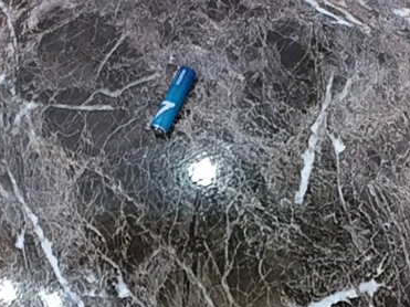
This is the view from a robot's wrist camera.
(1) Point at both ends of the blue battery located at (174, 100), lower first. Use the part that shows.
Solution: (158, 132) and (190, 68)
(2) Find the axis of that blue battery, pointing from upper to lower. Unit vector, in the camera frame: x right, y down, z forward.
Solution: (-0.36, 0.87, -0.32)
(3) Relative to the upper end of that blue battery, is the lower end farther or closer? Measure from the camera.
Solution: Closer.
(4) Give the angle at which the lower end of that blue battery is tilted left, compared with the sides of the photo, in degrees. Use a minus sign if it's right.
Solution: 26
